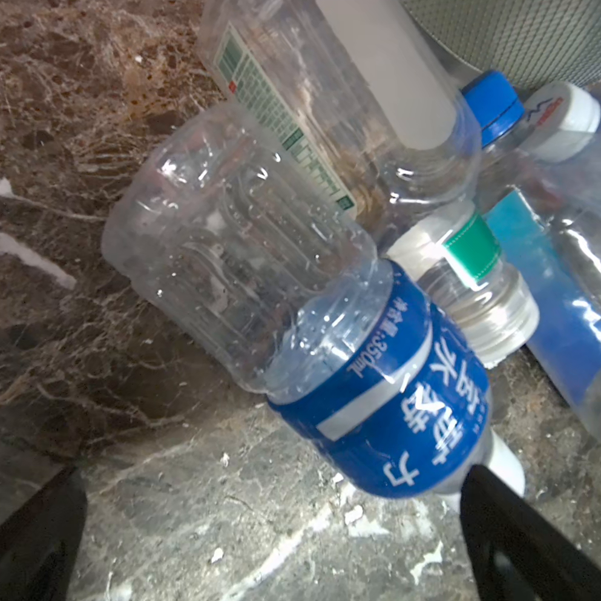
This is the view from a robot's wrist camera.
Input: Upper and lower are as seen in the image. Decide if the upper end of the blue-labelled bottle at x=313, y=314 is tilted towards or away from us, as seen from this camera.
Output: towards
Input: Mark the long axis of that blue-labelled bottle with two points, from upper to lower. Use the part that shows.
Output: x=155, y=149 and x=503, y=512
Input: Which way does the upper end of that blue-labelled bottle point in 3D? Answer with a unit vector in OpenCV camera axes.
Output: x=-0.71, y=-0.69, z=-0.18
